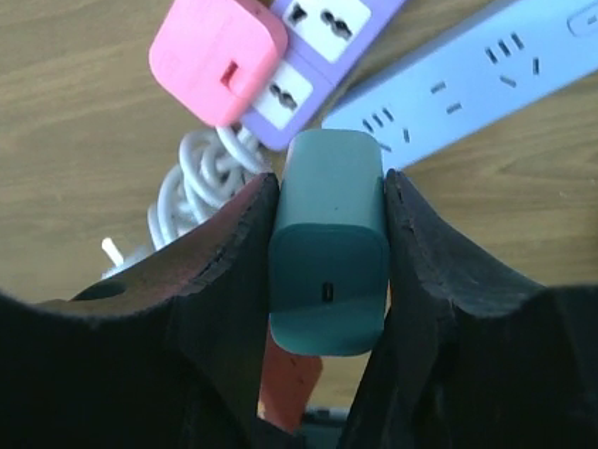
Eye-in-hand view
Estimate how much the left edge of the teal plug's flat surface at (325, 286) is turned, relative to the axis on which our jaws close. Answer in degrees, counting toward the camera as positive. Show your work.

Normal (right, down, forward): (-0.10, 0.56, -0.82)
Line between the fingertips: (0.99, 0.00, -0.10)
Result: -1

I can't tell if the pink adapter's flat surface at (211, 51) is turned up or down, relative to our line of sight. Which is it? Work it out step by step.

Normal (right, down, forward): (-0.39, 0.51, -0.77)
Result: down

